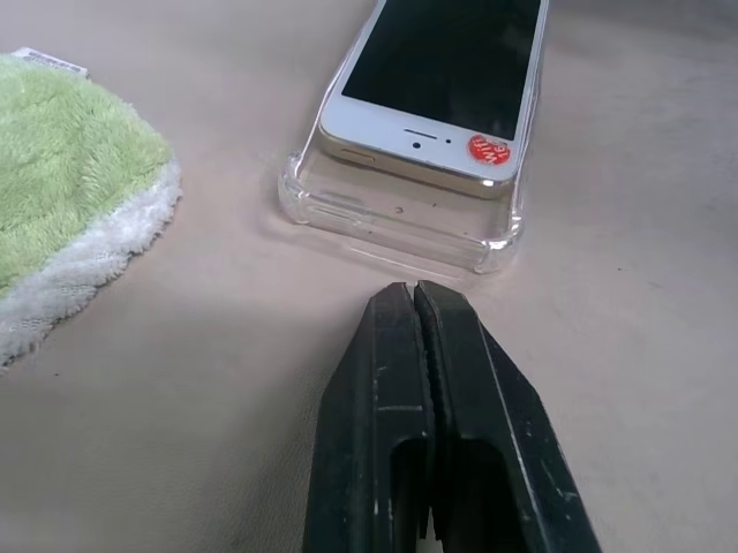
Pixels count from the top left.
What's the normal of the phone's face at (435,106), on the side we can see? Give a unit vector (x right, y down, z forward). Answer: [0.07, -0.48, -0.87]
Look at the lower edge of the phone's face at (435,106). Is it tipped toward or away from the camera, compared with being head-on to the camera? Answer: Toward the camera.
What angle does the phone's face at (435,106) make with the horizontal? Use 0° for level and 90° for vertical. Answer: 4°.
